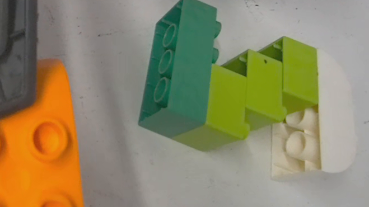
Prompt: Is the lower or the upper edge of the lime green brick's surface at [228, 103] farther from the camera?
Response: the upper edge

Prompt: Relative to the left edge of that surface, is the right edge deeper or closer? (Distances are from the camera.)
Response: deeper

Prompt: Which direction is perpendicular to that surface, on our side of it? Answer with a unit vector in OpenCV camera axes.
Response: [0.59, -0.22, -0.78]

